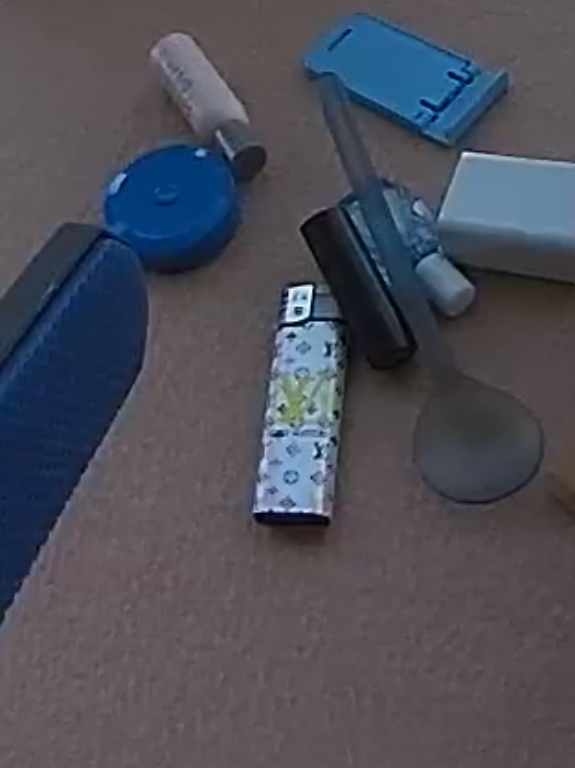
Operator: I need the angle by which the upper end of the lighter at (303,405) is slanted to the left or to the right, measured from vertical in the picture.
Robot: to the right by 7 degrees
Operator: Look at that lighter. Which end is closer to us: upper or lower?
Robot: the lower end
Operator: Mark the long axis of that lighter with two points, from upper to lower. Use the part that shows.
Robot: (317,285) and (290,525)
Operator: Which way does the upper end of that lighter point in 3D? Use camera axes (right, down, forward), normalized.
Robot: x=0.13, y=-0.88, z=0.46
